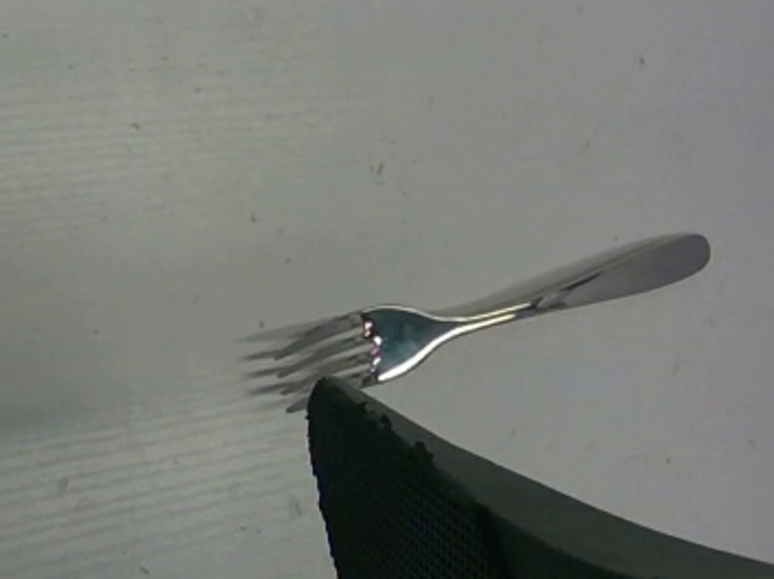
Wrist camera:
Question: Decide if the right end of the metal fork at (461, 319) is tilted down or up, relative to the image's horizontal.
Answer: up

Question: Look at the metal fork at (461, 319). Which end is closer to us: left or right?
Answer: left

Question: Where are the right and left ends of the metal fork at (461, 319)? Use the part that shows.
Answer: (711, 249) and (252, 377)

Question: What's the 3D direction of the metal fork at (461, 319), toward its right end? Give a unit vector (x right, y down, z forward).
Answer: [0.83, -0.23, 0.50]

